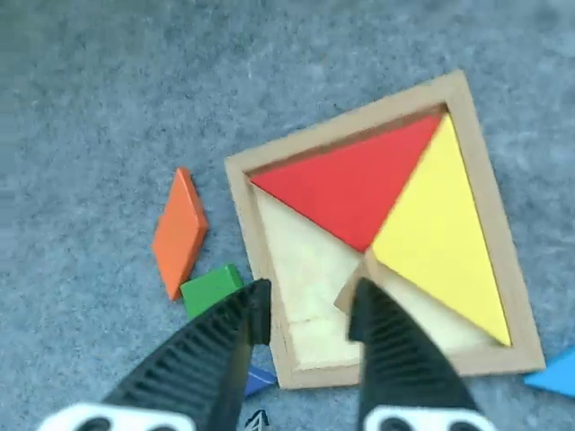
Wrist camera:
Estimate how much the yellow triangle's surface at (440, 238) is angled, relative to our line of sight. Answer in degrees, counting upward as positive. -5
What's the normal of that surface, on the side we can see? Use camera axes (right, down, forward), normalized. x=-0.41, y=0.04, z=-0.91
